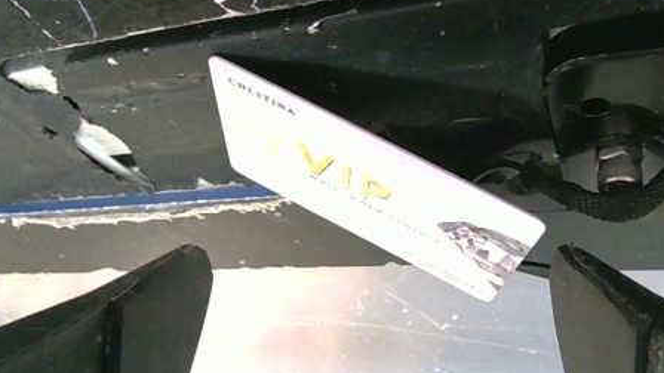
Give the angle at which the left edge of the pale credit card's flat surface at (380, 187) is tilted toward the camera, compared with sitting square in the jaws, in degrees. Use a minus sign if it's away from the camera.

-27

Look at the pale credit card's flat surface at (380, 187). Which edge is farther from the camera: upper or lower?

the lower edge

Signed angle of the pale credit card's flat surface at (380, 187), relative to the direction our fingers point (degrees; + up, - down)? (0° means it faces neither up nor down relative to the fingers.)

-8

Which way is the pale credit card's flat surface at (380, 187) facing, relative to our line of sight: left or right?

left

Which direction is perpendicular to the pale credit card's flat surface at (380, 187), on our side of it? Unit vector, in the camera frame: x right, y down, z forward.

[-0.50, 0.76, -0.42]

